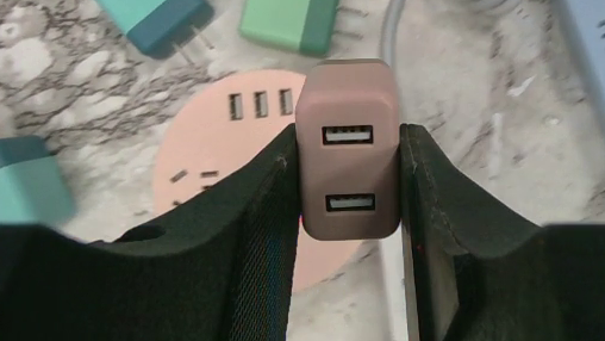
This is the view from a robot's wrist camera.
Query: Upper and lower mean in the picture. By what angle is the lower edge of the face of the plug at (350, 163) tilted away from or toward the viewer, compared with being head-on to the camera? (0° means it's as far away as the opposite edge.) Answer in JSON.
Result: {"direction": "away", "degrees": 19}
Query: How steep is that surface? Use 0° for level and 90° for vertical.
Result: 15°.
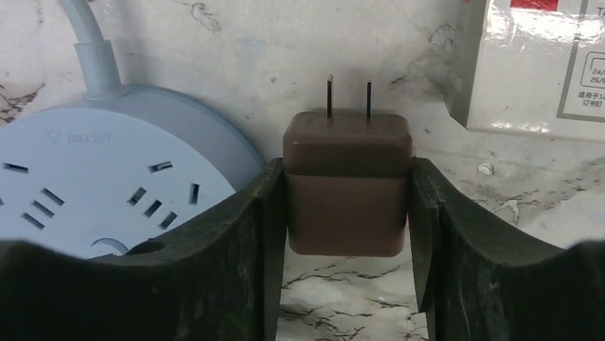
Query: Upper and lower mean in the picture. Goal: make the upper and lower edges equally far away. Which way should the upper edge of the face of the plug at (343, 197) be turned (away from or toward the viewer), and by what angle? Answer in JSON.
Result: {"turn": "away", "degrees": 30}
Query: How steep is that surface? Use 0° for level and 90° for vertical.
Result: 3°.
